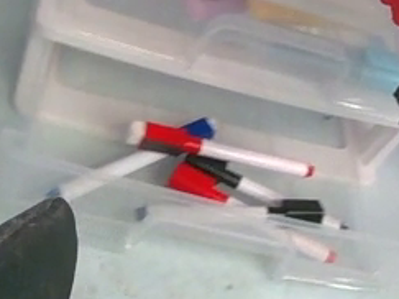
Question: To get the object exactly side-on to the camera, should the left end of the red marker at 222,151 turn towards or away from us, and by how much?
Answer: turn it away from us by 21°

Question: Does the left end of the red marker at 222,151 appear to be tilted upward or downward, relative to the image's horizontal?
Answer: upward

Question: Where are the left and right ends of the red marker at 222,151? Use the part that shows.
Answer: 128,131 and 314,172

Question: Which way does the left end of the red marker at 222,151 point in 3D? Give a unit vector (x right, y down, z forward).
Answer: (-0.92, -0.20, -0.32)

